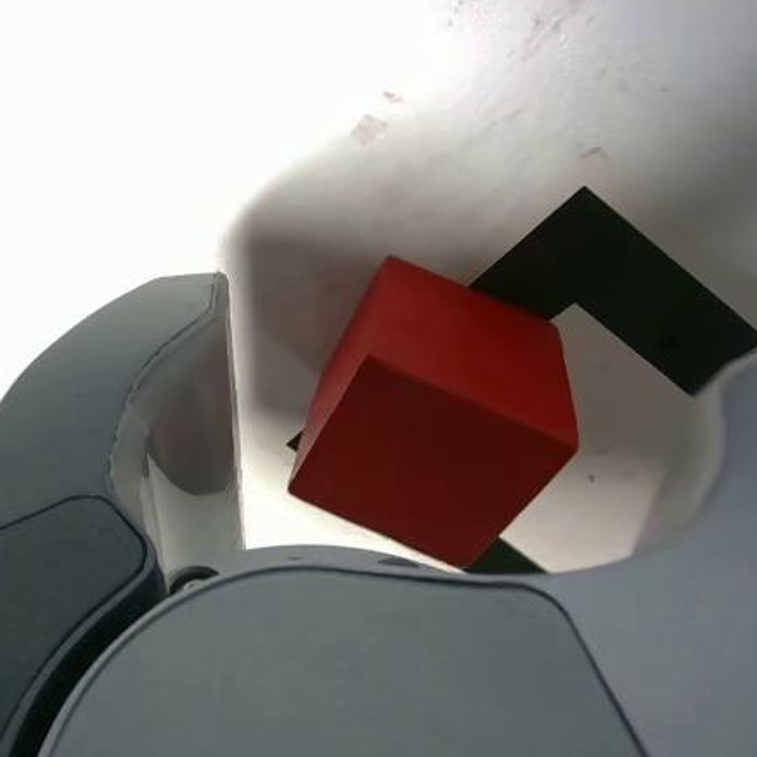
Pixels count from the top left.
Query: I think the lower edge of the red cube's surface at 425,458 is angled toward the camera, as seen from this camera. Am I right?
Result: No.
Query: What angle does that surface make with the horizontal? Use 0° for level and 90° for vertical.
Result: 4°.
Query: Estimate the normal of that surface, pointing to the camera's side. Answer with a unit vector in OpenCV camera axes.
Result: (-0.10, 0.53, -0.84)
